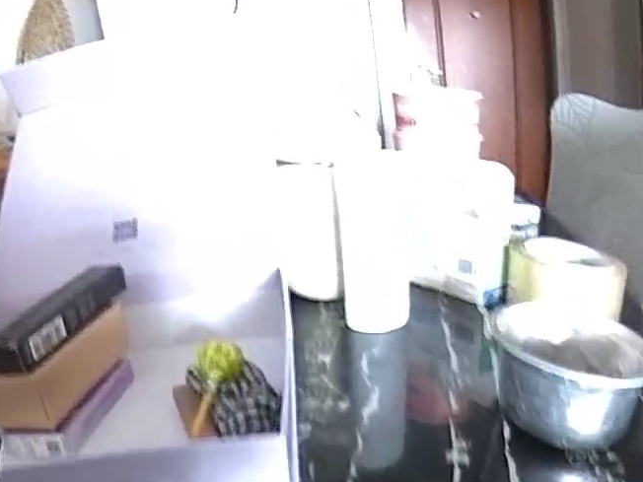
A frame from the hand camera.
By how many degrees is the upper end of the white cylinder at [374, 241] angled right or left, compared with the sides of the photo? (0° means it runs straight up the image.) Left by 4 degrees
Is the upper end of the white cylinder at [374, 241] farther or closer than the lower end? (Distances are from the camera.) Closer
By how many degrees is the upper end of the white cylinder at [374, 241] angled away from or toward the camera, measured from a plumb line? Toward by 1 degree
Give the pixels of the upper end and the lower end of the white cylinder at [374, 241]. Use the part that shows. [366, 151] and [379, 333]
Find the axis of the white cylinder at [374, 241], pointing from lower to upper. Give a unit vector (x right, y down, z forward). x=-0.09, y=-0.96, z=-0.27
